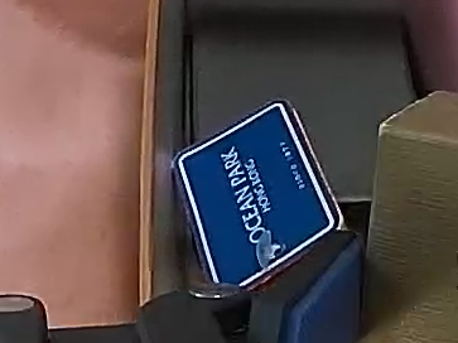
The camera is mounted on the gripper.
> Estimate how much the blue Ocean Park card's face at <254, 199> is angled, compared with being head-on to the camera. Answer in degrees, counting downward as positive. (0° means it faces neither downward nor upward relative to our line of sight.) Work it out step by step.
Normal (right, down, forward): x=-0.40, y=-0.49, z=-0.77
Result: -30
